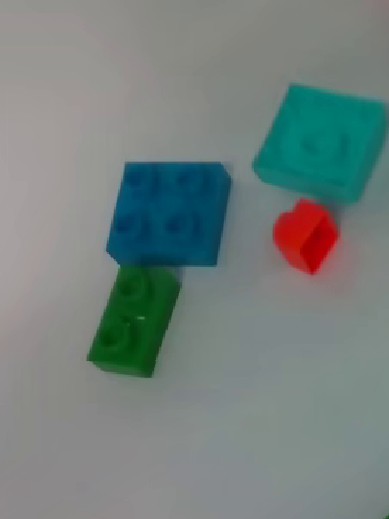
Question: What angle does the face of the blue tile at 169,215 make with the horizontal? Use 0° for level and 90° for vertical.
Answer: 2 deg

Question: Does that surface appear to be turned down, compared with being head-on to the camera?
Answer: nope

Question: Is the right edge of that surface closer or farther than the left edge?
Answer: closer

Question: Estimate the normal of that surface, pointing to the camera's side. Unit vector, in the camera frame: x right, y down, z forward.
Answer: x=-0.35, y=-0.45, z=-0.82

